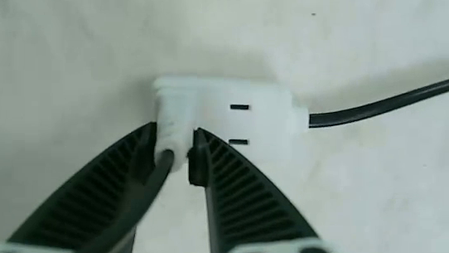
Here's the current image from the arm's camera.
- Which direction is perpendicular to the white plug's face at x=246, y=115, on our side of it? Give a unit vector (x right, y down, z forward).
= (0.07, 0.28, -0.96)
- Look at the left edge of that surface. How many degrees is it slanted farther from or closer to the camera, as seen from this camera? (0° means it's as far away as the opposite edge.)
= Closer by 8 deg.
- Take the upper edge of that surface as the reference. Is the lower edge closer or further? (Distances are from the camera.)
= Further.
